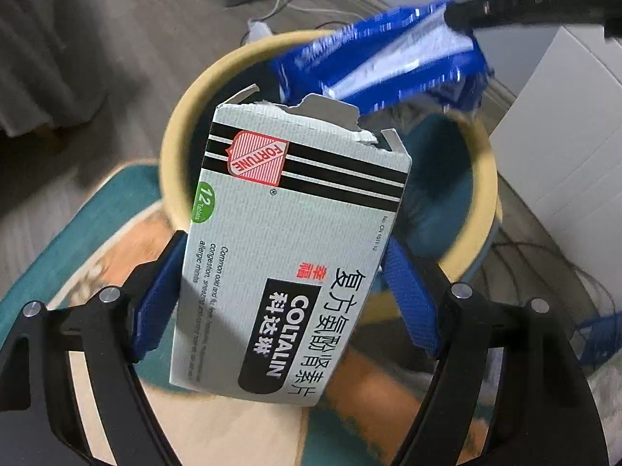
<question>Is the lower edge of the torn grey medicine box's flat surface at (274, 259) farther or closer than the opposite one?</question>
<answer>Farther.</answer>
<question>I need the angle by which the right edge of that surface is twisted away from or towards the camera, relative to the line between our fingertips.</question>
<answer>Away by 5°.</answer>
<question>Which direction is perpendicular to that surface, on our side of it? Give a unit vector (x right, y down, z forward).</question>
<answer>x=0.19, y=0.31, z=-0.93</answer>
